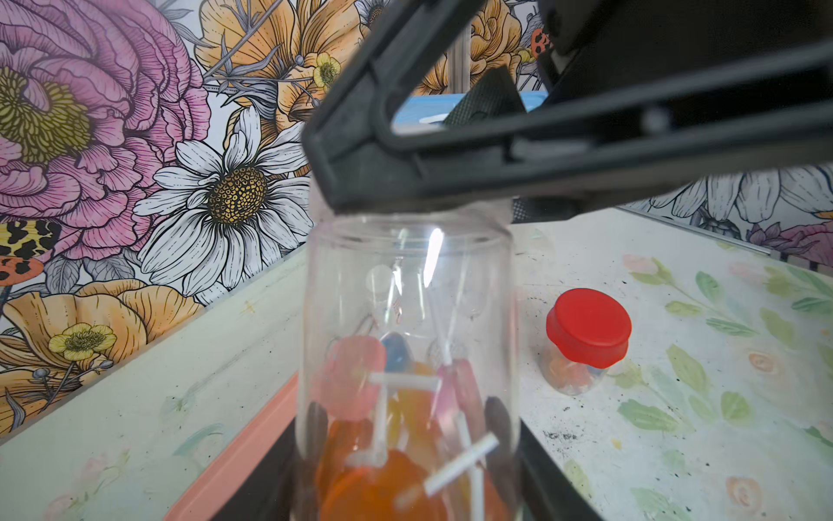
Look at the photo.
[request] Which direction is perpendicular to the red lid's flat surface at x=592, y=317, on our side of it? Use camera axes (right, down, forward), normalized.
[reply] (-0.12, -0.70, -0.70)
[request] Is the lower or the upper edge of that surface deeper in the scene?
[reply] upper
